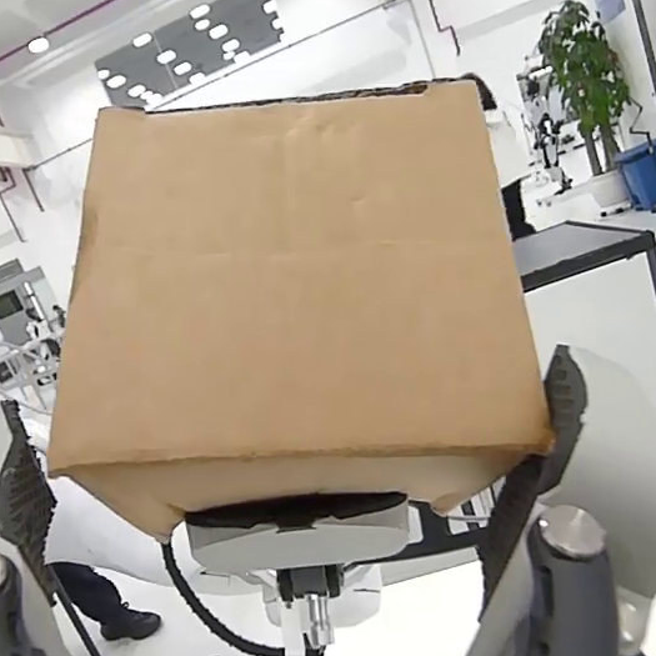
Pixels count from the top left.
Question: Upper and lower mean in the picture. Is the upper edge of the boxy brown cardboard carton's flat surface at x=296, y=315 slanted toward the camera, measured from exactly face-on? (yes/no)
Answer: no

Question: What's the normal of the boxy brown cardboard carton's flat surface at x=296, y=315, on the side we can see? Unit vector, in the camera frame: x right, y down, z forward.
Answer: [0.01, -0.42, -0.91]

